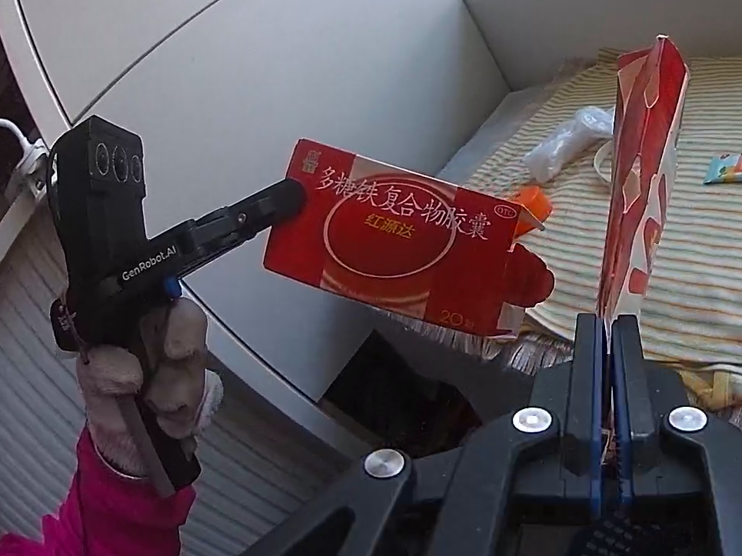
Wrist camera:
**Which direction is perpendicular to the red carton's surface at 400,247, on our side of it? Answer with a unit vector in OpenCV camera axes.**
[-0.17, 0.12, -0.98]

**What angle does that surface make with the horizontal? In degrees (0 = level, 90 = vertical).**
64 deg.

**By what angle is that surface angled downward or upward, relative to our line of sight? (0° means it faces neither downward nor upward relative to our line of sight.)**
3 deg down.

